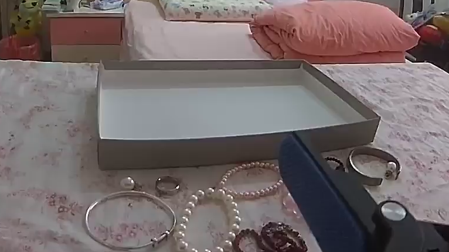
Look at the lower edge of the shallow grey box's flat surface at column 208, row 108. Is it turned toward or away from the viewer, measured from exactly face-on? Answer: toward
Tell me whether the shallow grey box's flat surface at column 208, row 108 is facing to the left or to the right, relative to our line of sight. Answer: right
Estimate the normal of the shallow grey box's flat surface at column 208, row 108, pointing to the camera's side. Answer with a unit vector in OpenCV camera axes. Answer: [0.14, -0.85, -0.51]
